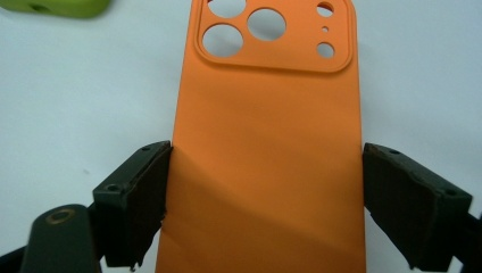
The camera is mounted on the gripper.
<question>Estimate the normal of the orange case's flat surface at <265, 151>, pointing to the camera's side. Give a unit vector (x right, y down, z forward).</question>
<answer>[0.00, -0.17, -0.99]</answer>
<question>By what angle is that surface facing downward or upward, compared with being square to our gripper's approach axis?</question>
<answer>27 degrees up</answer>
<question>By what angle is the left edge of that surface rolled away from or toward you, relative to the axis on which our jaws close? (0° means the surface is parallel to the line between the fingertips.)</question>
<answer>0 degrees</answer>
